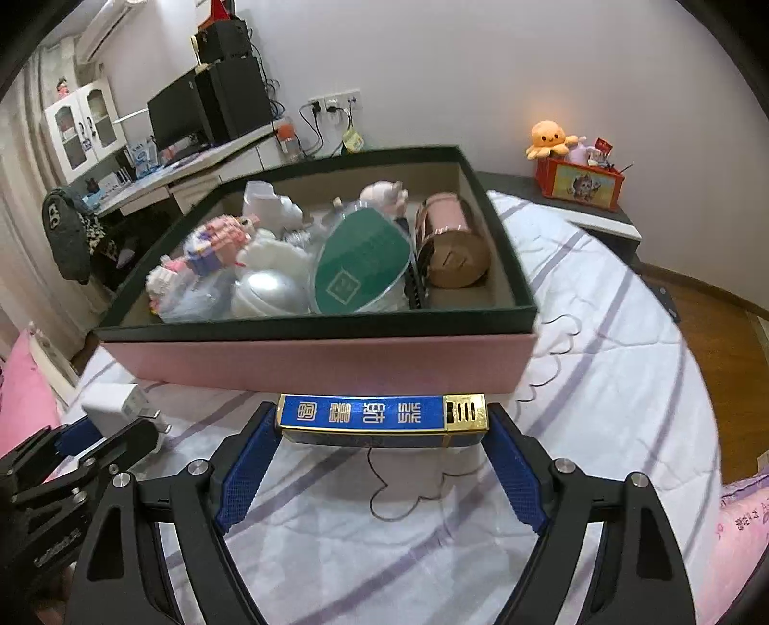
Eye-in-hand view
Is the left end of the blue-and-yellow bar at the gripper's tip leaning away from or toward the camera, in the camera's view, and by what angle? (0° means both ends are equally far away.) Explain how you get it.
Ends: left <276, 416>; right <488, 421>
Axis, right to left (right, down, forward): [-1.00, 0.02, 0.10]
Result: 7° away

